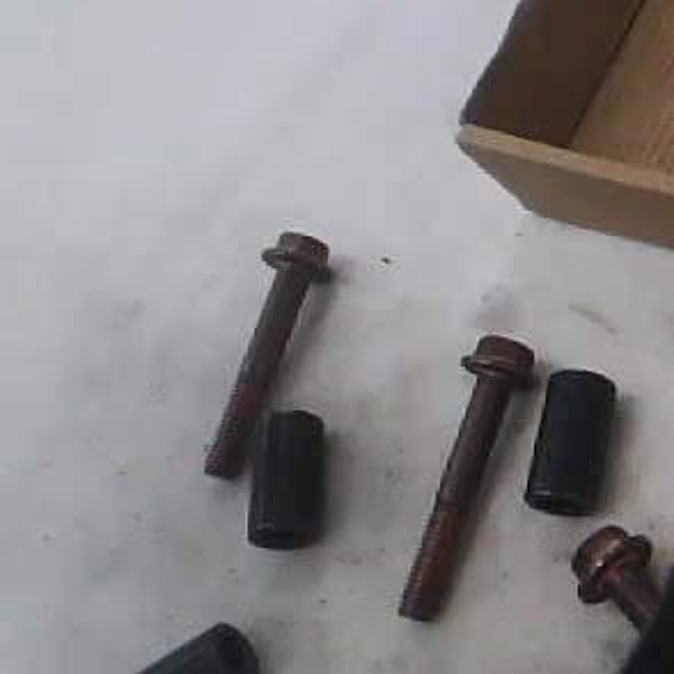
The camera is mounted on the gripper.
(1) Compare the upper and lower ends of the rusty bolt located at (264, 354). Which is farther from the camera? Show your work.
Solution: Ends: lower (217, 477); upper (309, 236)
Axis, upper to lower (right, down, forward): x=-0.31, y=0.93, z=-0.22
Result: Upper
